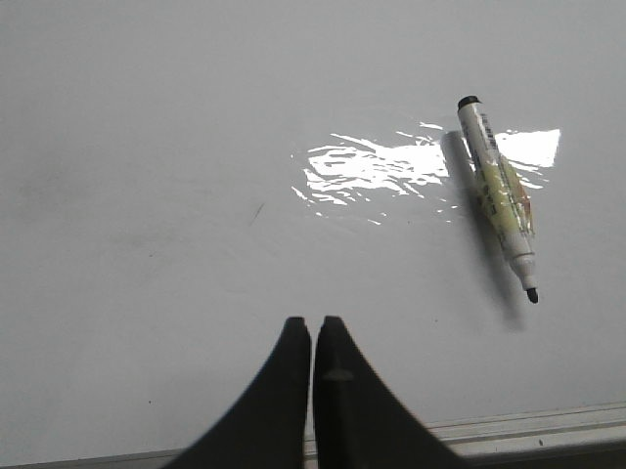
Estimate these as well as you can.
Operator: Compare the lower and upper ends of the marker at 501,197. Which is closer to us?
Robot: the lower end
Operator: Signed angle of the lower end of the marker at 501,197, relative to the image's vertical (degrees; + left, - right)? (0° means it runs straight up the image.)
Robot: -18
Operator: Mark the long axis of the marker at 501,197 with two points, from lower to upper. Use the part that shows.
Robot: 537,302 and 468,96
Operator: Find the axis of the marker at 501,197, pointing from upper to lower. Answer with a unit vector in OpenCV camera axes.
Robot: x=0.17, y=0.94, z=-0.30
